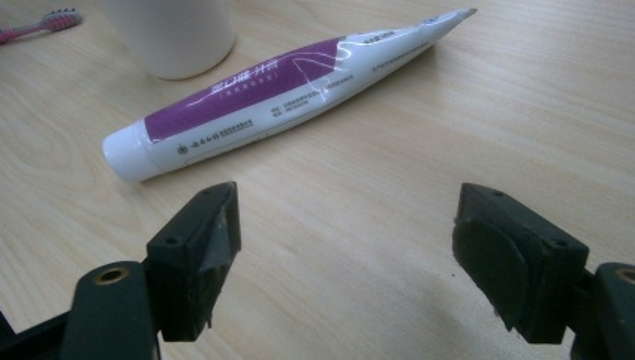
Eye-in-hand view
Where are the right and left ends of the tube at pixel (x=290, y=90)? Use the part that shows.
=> (x=475, y=11) and (x=111, y=168)
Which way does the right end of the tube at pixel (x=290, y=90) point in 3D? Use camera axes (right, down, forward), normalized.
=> (0.91, -0.41, 0.06)
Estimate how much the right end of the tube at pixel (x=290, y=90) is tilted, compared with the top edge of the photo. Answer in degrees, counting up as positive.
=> 23
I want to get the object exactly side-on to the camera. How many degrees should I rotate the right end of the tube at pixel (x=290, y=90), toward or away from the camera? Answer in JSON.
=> {"turn": "toward", "degrees": 7}
